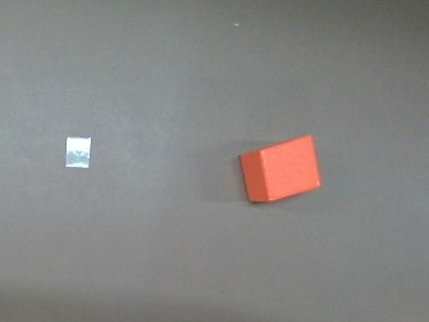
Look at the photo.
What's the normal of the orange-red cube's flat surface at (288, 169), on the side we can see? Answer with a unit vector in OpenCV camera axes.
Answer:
[0.32, -0.07, -0.94]
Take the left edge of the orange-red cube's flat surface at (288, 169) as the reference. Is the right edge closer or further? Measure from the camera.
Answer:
Further.
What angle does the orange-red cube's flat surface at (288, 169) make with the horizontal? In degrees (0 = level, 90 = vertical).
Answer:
0°.
